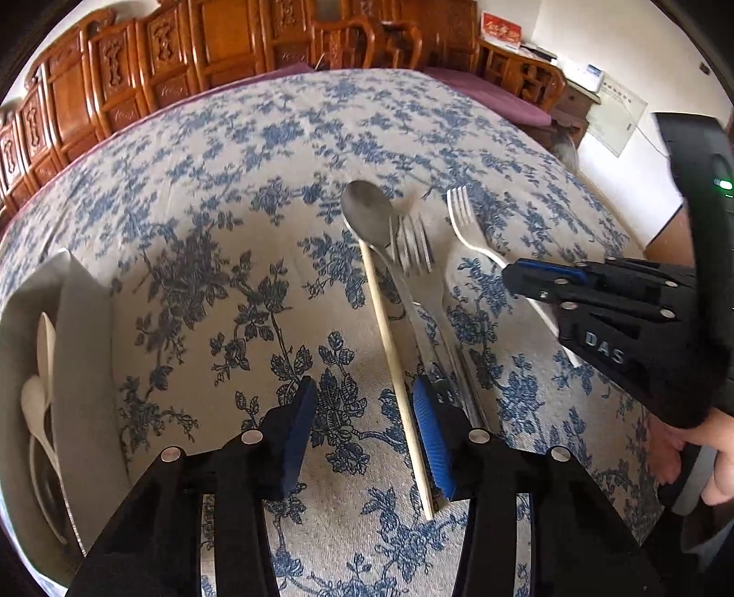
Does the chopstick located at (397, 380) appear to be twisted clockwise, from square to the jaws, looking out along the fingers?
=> No.
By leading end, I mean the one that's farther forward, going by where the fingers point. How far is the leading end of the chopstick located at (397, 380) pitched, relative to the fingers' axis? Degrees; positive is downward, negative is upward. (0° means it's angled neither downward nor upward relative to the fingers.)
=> -47
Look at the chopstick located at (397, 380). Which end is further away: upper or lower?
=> Upper.
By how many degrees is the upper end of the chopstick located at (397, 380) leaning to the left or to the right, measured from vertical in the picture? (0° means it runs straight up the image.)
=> 14° left.
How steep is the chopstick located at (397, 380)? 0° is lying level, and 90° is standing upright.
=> 0°.
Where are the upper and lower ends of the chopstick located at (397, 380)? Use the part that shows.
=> (361, 240) and (431, 520)
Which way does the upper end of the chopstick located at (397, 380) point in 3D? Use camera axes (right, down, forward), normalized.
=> x=-0.20, y=-0.85, z=0.49
